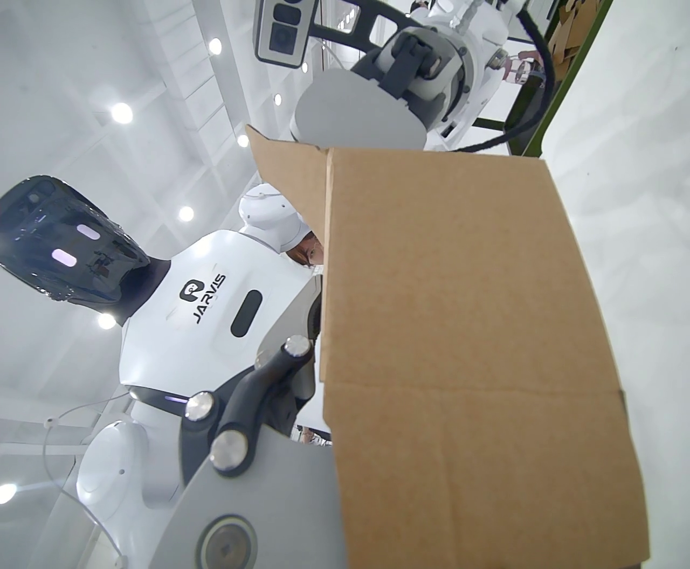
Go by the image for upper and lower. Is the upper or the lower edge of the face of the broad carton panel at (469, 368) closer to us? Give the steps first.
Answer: Normal (right, down, forward): x=0.03, y=-0.42, z=-0.91
Result: The lower edge
